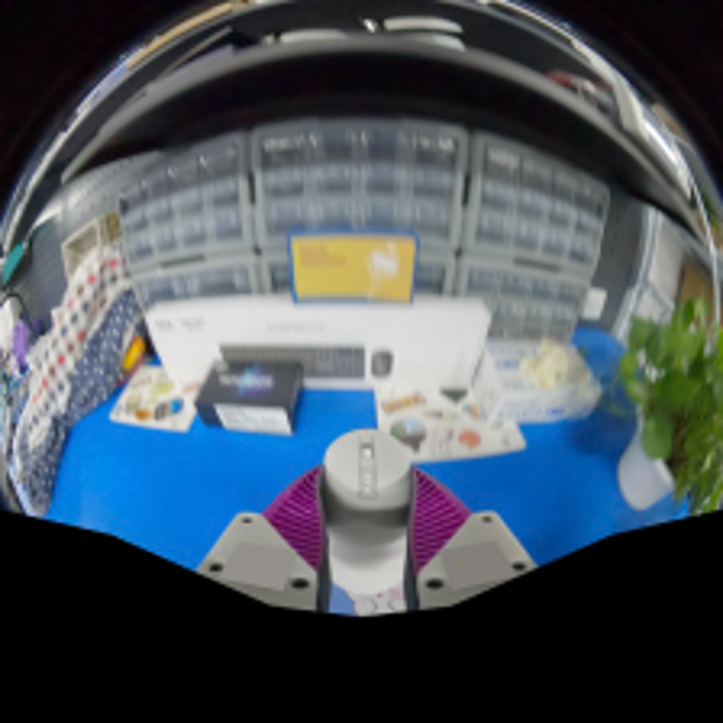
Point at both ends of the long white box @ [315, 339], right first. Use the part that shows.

[488, 349] and [145, 334]

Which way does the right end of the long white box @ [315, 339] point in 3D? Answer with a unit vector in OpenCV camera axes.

[1.00, 0.05, 0.03]

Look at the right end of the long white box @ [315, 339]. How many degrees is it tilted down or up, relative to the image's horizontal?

Down by 3°.

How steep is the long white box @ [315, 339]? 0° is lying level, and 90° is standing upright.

3°.

